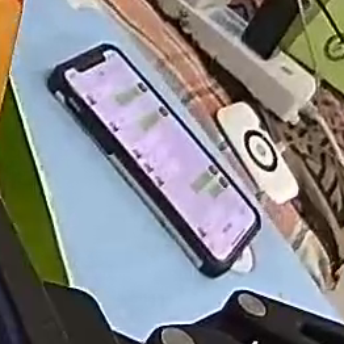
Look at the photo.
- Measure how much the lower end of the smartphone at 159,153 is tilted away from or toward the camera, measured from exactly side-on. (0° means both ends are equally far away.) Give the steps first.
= Ends: lower 244,255; upper 71,53
Axis, upper to lower (right, down, forward): (0.66, 0.75, 0.00)
Result: toward by 2°
